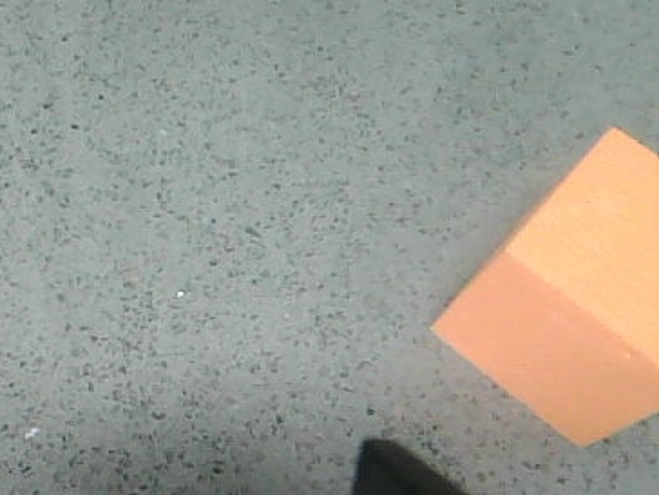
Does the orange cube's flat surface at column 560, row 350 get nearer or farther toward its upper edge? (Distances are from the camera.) nearer
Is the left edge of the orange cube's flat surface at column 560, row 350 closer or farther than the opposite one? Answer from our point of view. farther
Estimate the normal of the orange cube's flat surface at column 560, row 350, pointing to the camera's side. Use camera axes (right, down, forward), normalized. (-0.60, 0.64, -0.49)
